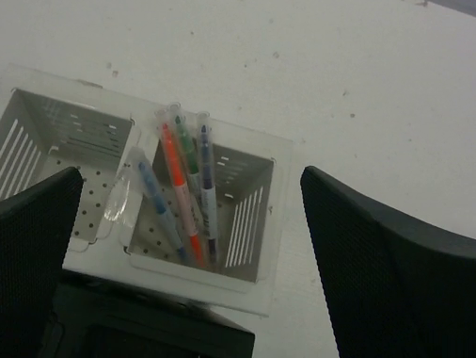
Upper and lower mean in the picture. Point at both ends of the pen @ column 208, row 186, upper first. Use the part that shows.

column 201, row 112 and column 215, row 263

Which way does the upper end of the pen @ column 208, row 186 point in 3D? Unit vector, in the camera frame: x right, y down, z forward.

[-0.03, -0.77, -0.63]

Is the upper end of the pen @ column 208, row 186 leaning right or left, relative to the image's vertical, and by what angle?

Left by 5 degrees.

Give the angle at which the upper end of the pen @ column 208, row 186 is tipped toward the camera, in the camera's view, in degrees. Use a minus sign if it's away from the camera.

42

